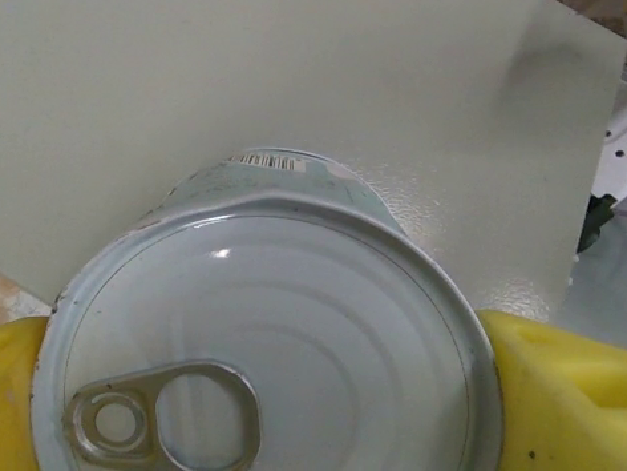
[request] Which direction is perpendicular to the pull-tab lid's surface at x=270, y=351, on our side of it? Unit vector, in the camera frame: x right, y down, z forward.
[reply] (0.09, 0.19, -0.98)
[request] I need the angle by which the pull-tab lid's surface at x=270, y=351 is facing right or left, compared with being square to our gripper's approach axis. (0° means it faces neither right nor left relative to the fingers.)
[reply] 0 degrees
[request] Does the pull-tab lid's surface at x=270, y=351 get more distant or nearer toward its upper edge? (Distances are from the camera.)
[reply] nearer
